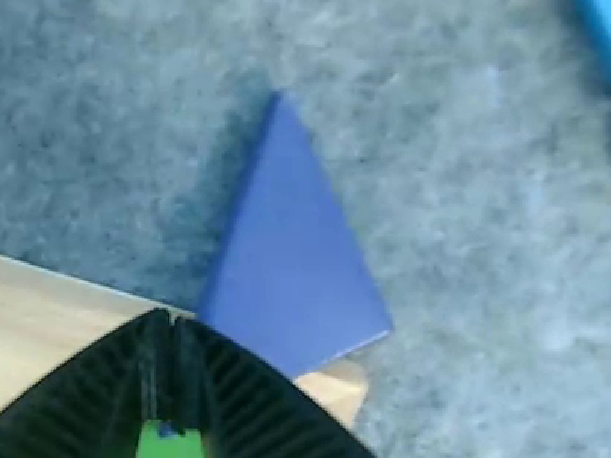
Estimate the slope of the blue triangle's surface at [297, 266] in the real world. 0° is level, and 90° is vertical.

9°

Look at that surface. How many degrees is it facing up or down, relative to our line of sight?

19° down

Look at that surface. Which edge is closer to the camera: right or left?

left

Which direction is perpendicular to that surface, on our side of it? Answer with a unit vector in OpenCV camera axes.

x=0.15, y=0.27, z=-0.95

